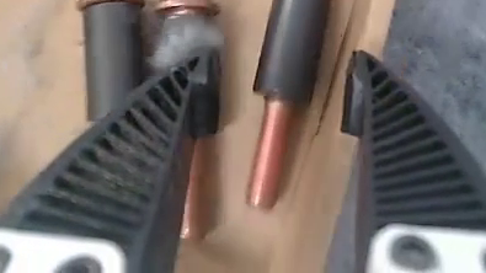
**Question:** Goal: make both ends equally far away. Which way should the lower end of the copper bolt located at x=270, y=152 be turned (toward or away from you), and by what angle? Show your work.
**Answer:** Ends: lower x=260, y=208; upper x=280, y=100
Axis, upper to lower (right, down, forward): x=-0.20, y=0.98, z=0.00
Result: Turn it 1° toward me

